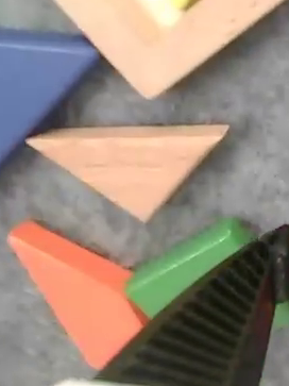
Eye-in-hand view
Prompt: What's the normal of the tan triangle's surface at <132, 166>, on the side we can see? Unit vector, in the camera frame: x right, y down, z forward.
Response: (-0.39, 0.51, -0.77)

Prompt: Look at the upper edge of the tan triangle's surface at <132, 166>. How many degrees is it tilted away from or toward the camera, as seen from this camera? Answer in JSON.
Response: {"direction": "toward", "degrees": 30}

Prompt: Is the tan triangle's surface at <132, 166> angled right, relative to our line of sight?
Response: no

